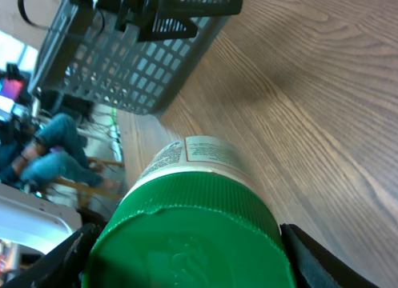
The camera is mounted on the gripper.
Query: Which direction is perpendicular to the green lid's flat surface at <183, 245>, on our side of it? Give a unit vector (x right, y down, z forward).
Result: [-0.02, 0.24, -0.97]
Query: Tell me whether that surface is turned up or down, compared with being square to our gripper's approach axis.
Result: up
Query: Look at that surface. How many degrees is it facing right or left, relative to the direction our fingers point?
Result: left by 1 degree
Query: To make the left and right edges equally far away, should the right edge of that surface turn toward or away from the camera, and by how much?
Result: turn it away from the camera by 5 degrees
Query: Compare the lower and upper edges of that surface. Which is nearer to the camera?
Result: upper
